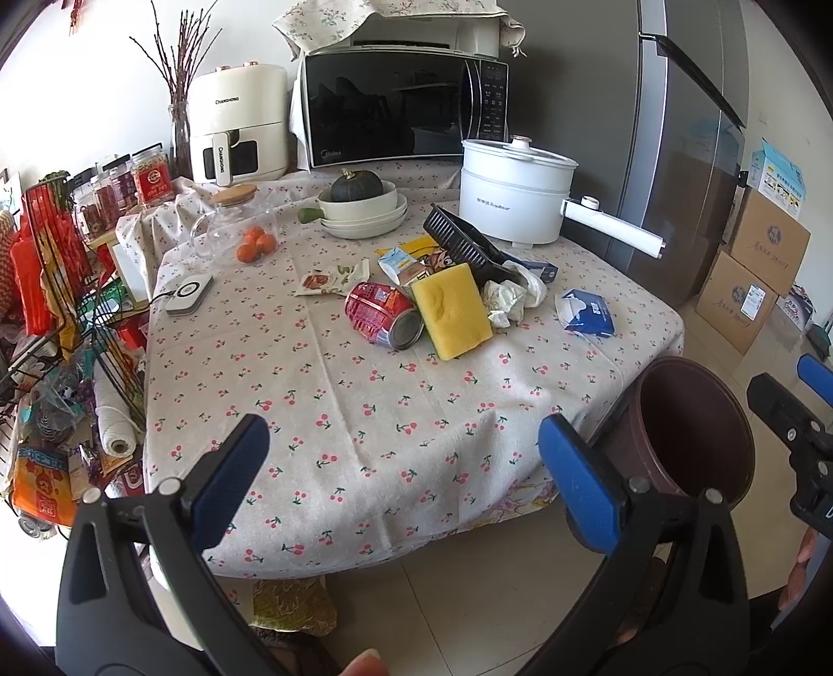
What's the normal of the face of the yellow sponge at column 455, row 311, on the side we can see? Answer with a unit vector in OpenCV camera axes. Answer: x=0.27, y=0.12, z=-0.95
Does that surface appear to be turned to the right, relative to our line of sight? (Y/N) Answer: Y
